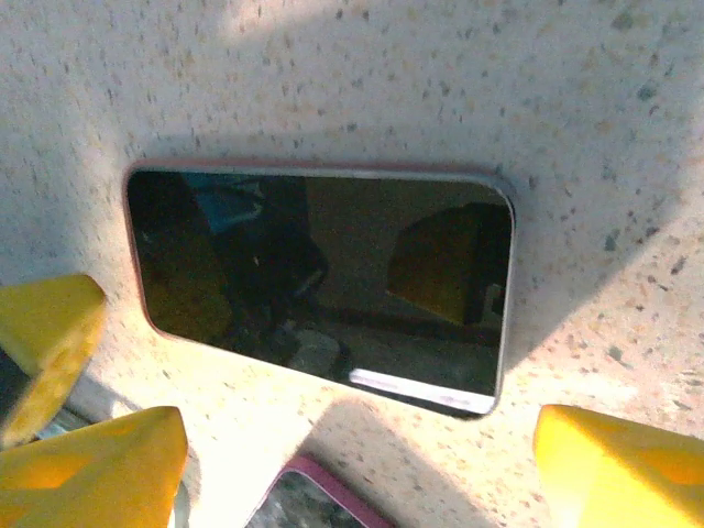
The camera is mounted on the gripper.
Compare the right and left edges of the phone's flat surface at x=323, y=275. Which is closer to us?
The right edge

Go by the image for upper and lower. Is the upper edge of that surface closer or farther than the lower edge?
Closer

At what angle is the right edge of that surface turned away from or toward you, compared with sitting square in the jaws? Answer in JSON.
{"direction": "toward", "degrees": 24}

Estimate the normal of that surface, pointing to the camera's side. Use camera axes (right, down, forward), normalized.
(-0.42, 0.29, -0.86)

